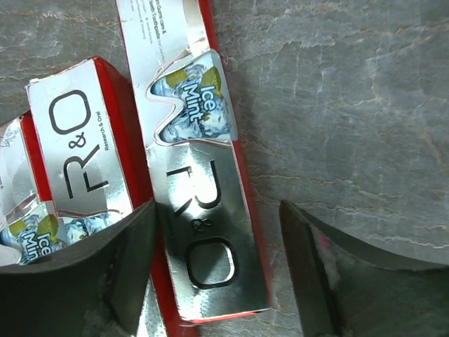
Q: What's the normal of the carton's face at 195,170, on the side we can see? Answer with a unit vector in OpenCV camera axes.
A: (-0.19, -0.07, -0.98)
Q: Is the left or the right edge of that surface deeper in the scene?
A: The left edge
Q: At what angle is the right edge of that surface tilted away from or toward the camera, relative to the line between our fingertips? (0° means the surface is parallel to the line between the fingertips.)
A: 11 deg toward the camera
